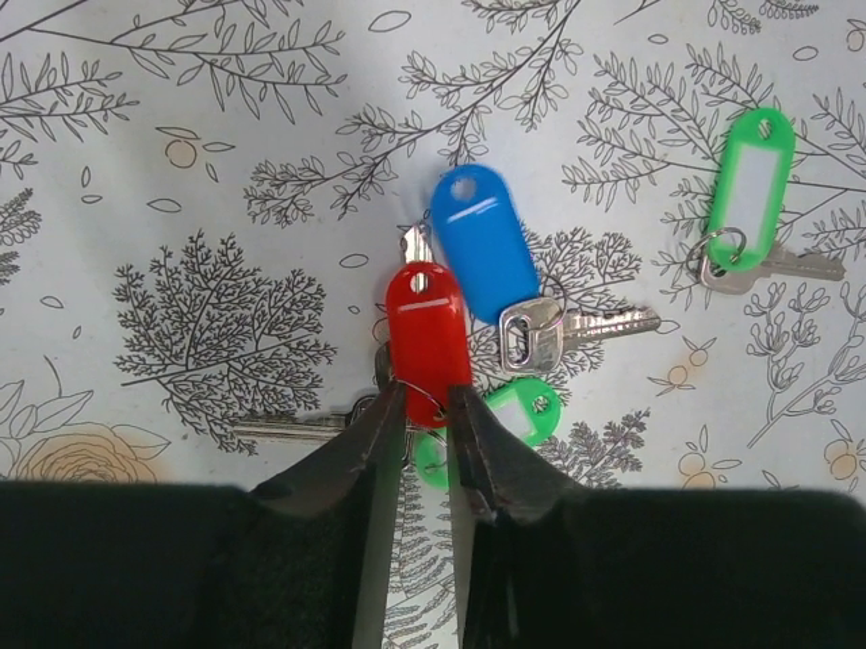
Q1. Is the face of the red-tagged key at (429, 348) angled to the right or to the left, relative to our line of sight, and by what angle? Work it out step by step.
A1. Normal (right, down, forward): (0.03, 0.22, -0.97)
Result: 1° to the right

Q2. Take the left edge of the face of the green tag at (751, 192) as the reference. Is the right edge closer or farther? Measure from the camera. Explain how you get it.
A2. Normal (right, down, forward): (0.11, 0.15, -0.98)
Result: farther

